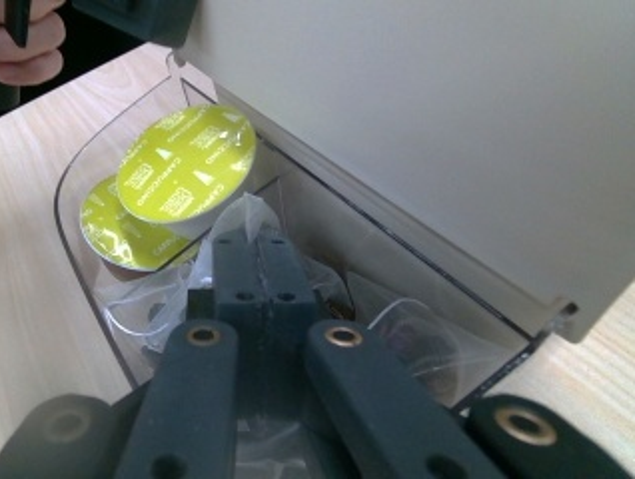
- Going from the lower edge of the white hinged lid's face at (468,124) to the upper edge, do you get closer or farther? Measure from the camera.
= closer
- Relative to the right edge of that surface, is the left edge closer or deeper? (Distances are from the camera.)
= deeper
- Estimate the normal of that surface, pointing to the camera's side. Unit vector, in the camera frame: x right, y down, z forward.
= [-0.76, 0.41, -0.51]
